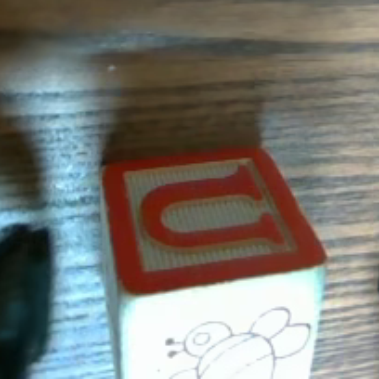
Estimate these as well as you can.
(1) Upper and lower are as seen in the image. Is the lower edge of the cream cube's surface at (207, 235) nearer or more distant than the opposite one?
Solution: Nearer.
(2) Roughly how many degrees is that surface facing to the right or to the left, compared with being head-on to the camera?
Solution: 3 degrees to the right.
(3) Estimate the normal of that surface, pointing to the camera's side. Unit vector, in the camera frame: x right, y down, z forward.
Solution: [0.02, -0.76, -0.65]
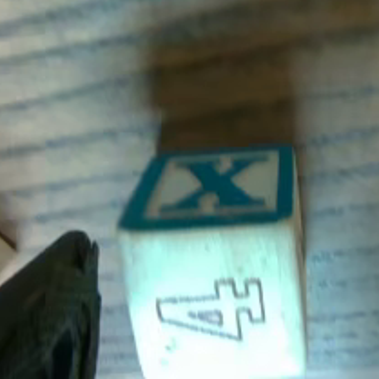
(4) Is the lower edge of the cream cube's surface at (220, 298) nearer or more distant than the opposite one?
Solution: More distant.
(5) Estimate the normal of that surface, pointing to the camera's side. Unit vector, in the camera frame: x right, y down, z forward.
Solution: [-0.15, 0.38, -0.91]
